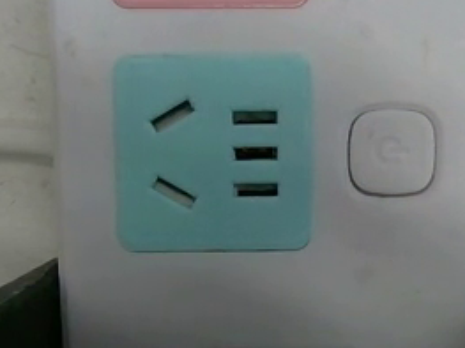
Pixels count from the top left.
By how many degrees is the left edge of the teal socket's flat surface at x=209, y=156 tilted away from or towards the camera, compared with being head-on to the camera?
7° away from the camera.
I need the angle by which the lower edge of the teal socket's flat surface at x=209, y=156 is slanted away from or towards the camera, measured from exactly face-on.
3° away from the camera.
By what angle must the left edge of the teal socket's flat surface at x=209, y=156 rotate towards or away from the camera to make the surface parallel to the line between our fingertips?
Turn it 2° away from the camera.
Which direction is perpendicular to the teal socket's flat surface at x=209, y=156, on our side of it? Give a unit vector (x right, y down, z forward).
[-0.08, 0.08, -0.99]
